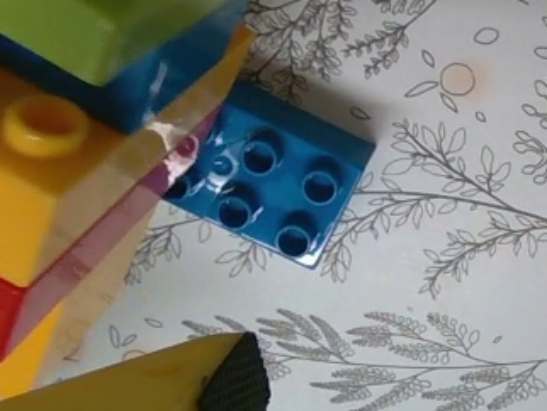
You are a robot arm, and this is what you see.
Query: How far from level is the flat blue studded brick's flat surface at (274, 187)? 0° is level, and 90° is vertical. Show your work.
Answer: Normal (right, down, forward): x=-0.27, y=0.30, z=-0.92
Up: x=-0.29, y=0.38, z=-0.88
Result: 5 degrees.
